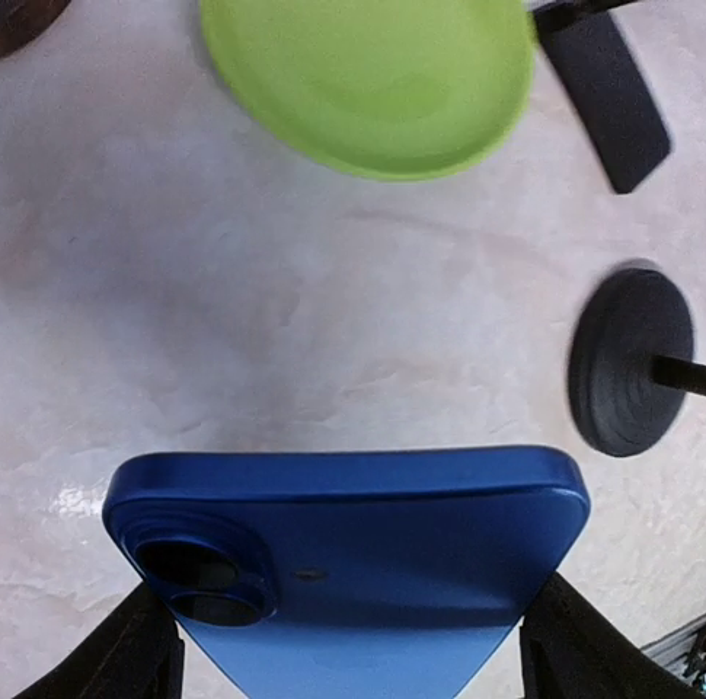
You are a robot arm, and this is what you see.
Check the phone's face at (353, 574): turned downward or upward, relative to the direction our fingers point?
Down.
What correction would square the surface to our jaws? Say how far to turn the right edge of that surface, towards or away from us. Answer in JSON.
{"turn": "towards", "degrees": 1}
